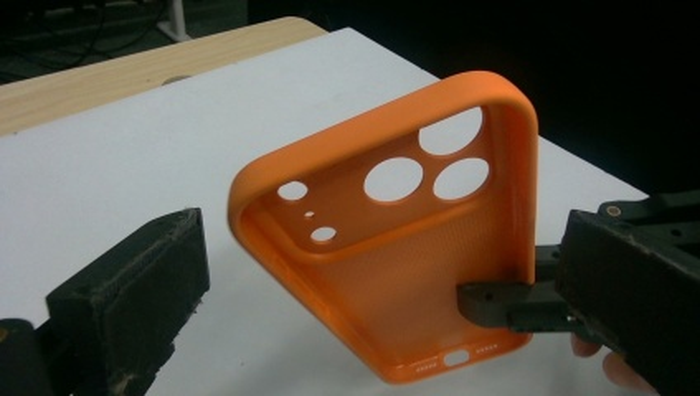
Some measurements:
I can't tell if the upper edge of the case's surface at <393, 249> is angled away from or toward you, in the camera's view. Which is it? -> Toward me
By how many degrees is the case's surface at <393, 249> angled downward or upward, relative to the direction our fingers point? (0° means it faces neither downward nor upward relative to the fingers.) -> Downward by 25 deg
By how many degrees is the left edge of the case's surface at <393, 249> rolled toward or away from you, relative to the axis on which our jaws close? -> Toward me by 6 deg
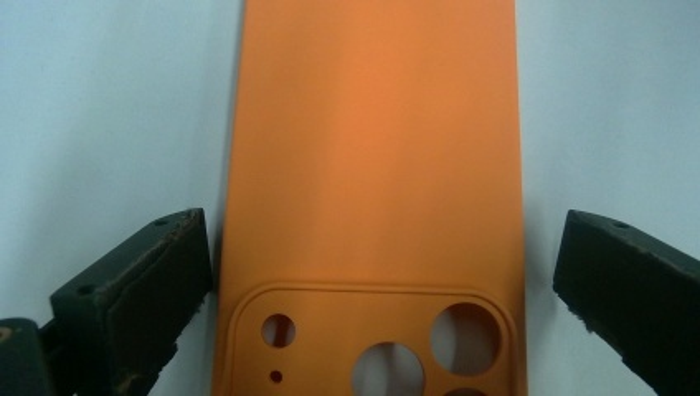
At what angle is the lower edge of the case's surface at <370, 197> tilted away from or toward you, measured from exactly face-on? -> Toward me by 9 deg
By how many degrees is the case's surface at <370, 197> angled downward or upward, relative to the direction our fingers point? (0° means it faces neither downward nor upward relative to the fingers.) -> Upward by 27 deg
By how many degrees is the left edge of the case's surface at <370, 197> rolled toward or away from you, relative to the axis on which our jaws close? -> Toward me by 2 deg
